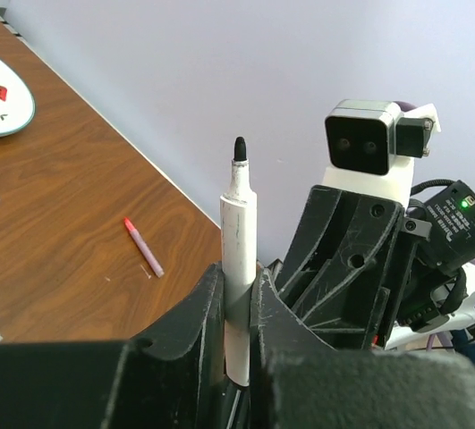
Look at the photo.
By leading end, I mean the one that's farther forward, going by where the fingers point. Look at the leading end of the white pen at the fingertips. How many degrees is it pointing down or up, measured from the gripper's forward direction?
62° up
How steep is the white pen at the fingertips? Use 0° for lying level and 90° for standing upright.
46°
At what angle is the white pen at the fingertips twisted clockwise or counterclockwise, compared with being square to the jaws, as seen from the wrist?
1° clockwise
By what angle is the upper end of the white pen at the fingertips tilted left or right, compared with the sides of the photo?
0°
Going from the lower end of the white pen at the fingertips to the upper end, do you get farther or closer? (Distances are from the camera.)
closer
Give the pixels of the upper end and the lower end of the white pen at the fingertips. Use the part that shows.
[239, 137] and [237, 385]
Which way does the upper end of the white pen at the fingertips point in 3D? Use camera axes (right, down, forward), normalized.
[0.01, -0.94, -0.34]
